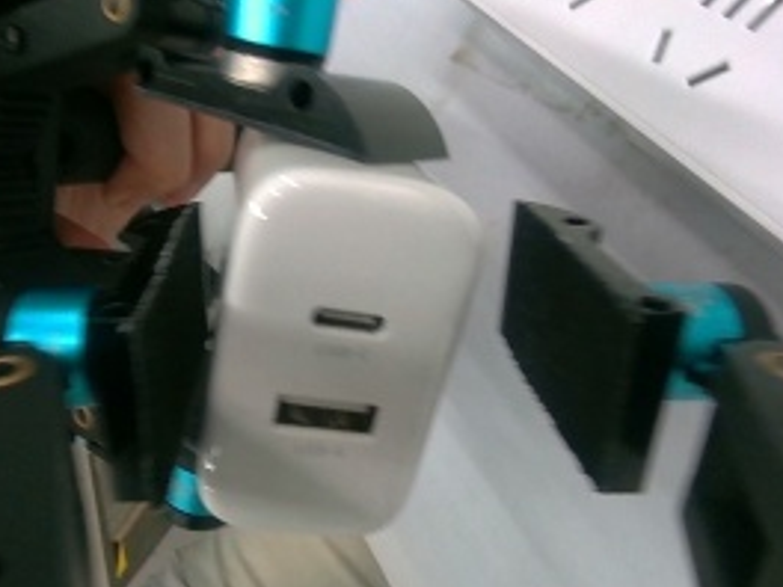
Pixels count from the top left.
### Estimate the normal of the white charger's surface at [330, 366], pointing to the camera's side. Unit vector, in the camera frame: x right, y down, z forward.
[0.13, 0.37, -0.92]

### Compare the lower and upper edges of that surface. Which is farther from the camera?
lower

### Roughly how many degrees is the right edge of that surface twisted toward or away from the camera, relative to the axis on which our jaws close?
0°

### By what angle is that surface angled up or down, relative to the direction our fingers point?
down by 3°

